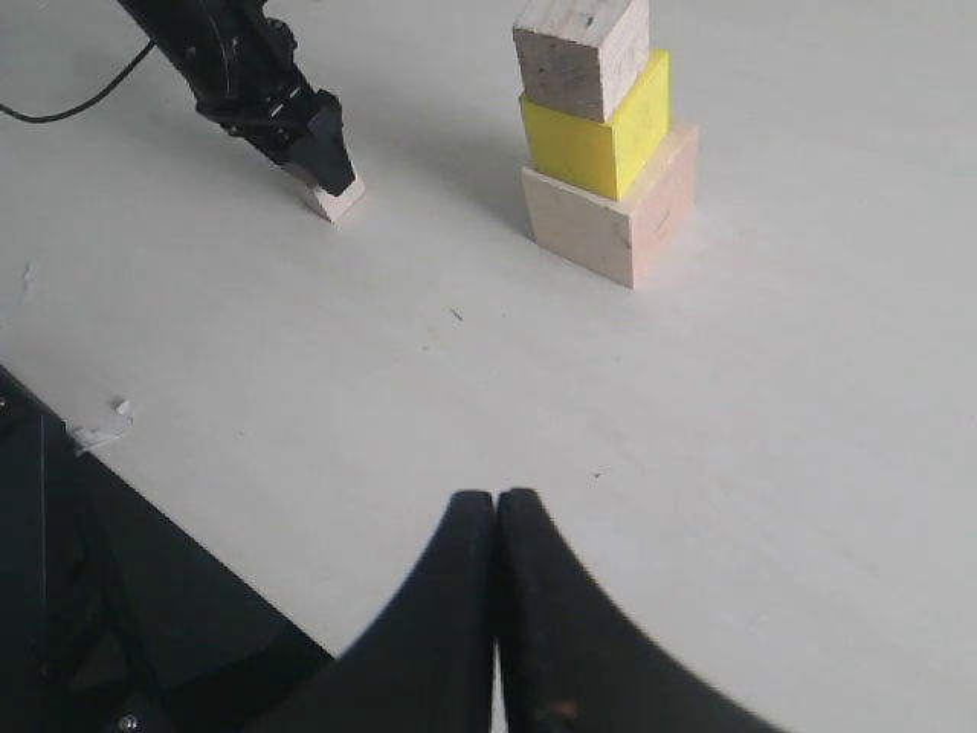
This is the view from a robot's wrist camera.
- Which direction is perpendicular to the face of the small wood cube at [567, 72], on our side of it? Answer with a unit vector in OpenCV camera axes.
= [-0.53, 0.79, -0.30]
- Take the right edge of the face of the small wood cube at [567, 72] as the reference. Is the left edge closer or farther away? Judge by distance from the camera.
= Farther away.
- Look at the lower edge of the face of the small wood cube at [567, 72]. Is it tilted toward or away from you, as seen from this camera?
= Away.
